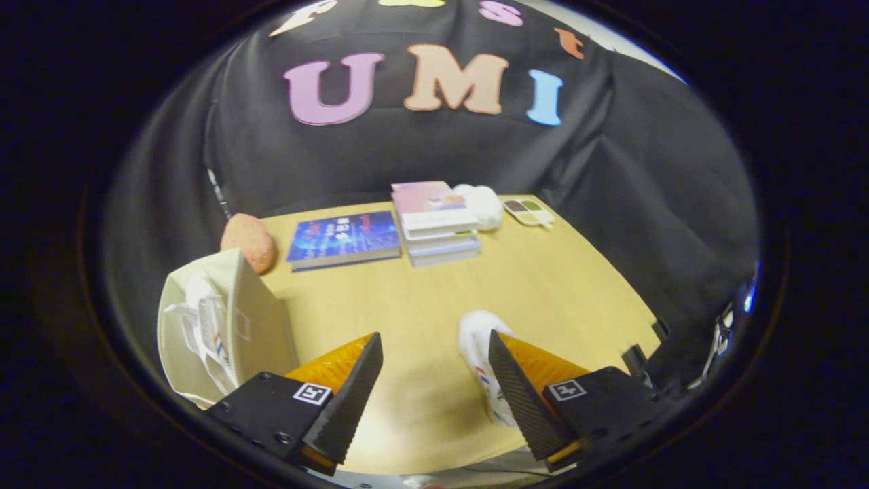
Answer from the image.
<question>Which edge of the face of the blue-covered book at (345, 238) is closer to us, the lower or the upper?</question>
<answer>lower</answer>
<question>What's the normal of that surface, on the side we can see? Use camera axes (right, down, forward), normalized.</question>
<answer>x=0.09, y=-0.75, z=-0.65</answer>
